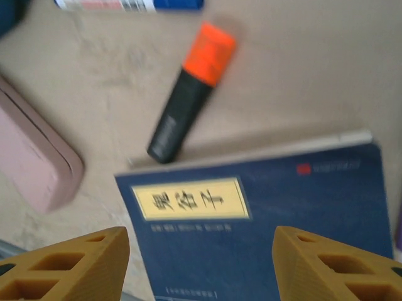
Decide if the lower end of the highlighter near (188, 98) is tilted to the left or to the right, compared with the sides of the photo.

Left

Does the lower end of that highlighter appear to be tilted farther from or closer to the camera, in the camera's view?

Farther

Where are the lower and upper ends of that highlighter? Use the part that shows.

(155, 161) and (223, 30)

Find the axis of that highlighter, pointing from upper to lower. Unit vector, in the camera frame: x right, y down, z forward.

x=-0.47, y=0.79, z=0.40

